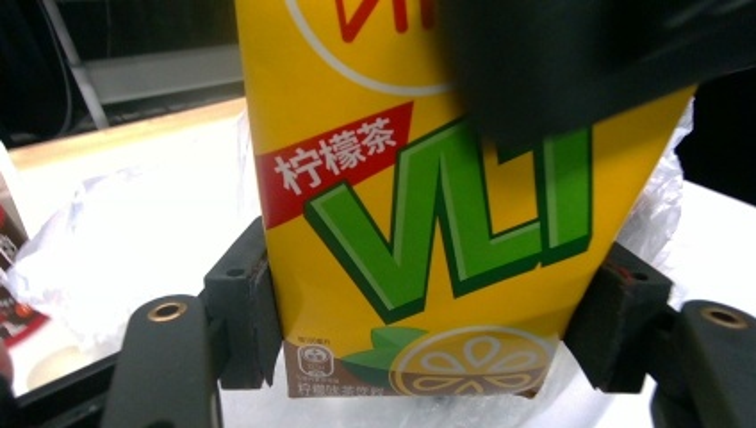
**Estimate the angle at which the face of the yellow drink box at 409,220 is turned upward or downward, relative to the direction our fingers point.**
14 deg down

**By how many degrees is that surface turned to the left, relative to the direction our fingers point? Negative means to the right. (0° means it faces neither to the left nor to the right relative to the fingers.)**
0

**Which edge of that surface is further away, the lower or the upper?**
lower

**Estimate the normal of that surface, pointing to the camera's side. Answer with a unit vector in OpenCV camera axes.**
[0.00, 0.52, -0.86]

